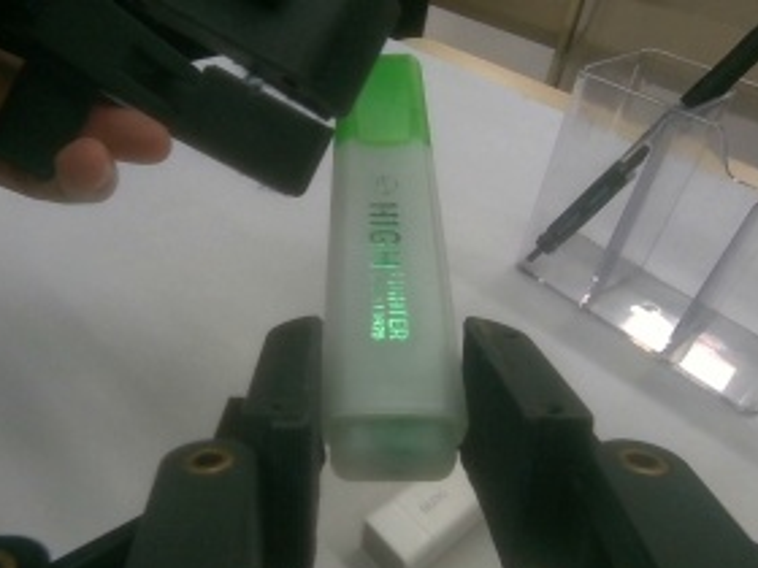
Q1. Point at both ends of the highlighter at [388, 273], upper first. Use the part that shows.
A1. [377, 55] and [397, 480]

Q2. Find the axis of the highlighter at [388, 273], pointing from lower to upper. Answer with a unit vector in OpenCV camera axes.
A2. [-0.03, -0.76, 0.65]

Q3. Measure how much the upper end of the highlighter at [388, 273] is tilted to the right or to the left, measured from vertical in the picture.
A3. Left by 3°

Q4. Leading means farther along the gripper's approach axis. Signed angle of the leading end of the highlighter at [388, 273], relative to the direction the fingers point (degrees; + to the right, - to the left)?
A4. 1

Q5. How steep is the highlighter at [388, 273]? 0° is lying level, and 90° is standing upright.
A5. 10°

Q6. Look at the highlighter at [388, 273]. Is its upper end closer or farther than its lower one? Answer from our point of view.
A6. Farther

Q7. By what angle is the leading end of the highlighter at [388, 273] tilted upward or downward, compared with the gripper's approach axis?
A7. Up by 36°

